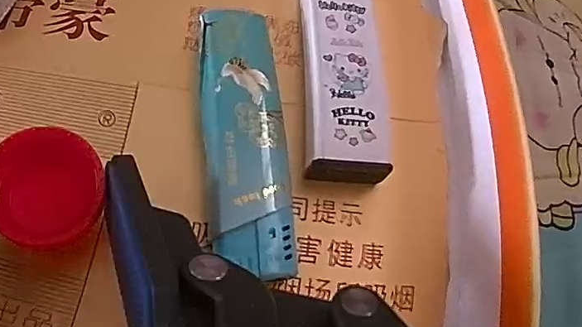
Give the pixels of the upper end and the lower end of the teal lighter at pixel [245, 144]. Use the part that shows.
[226, 6] and [255, 281]
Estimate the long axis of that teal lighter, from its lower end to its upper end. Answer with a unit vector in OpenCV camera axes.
[-0.15, -0.92, 0.35]
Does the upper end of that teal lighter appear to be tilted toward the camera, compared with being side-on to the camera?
No.
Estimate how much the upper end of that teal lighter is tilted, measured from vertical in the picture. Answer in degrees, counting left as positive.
6
